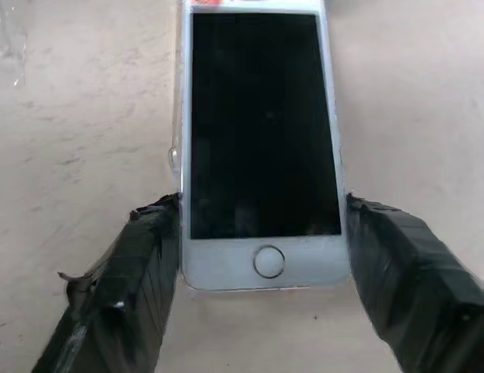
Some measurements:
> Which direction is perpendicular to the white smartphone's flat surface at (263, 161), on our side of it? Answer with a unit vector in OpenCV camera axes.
x=0.09, y=-0.23, z=-0.97
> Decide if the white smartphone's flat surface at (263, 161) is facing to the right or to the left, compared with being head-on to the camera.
To the right.
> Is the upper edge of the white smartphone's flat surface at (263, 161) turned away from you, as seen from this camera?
Yes.
